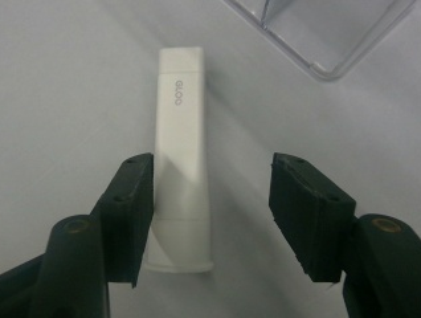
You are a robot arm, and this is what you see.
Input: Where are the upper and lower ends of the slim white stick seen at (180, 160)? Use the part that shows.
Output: (179, 48) and (180, 272)
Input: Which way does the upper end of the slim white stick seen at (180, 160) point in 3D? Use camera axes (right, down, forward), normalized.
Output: [-0.03, -0.98, 0.21]
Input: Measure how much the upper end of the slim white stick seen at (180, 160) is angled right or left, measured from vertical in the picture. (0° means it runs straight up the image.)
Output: 0°
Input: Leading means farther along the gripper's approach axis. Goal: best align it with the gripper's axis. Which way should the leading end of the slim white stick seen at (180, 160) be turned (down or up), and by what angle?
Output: turn it 60° down
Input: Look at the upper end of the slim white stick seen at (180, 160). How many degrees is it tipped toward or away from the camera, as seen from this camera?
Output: 14° away
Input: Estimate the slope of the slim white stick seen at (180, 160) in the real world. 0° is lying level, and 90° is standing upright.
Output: 3°
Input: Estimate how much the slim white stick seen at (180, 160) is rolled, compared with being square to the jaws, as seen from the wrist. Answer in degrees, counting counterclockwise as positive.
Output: 1
